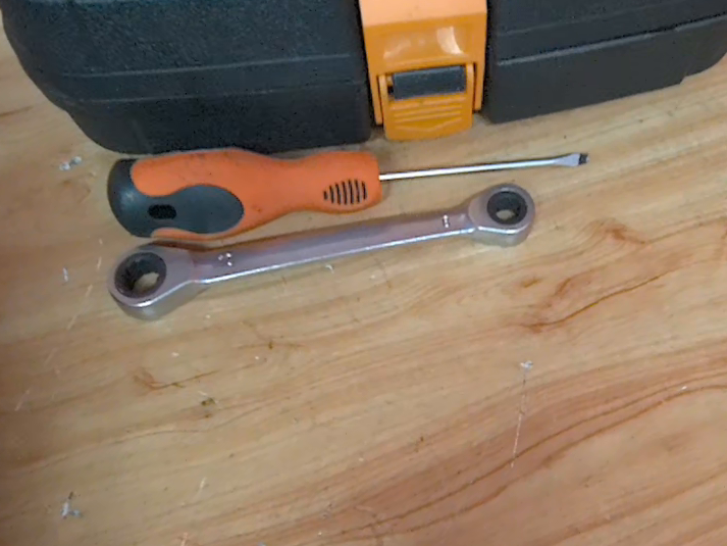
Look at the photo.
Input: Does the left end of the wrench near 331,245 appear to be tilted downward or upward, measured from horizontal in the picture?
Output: Down.
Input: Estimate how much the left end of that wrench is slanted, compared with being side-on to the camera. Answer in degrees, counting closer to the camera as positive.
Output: -2
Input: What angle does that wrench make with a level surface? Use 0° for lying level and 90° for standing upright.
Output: 1°.
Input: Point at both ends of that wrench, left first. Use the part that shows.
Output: 108,286 and 534,206
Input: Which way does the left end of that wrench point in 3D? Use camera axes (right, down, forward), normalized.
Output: [-0.98, 0.19, 0.00]
